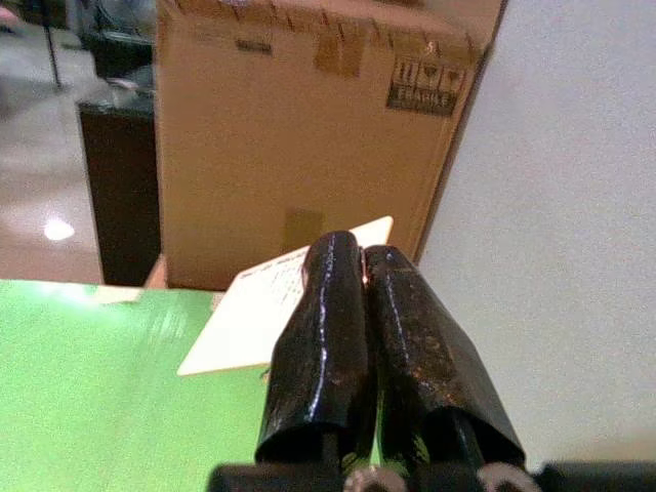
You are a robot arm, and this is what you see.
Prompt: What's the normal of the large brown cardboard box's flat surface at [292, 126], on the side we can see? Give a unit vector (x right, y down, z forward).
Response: (0.11, 0.53, -0.84)

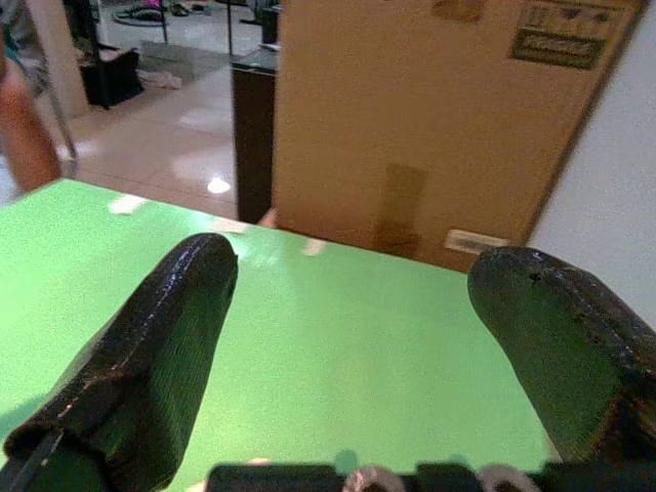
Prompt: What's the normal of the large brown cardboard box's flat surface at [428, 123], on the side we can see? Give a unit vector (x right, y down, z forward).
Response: (-0.24, 0.55, -0.80)

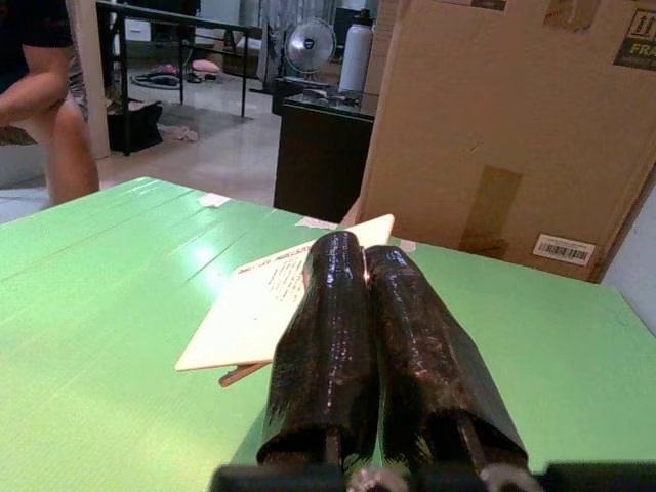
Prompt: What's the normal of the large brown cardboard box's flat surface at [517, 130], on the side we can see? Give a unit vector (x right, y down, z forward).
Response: (-0.22, 0.42, -0.88)

